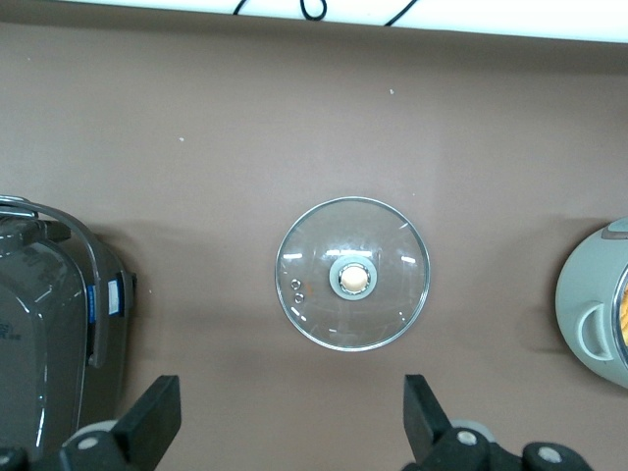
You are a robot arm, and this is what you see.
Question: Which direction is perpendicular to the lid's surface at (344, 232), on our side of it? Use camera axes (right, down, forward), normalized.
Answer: x=-0.02, y=-0.02, z=-1.00

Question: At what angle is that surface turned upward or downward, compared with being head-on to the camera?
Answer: Upward by 2°

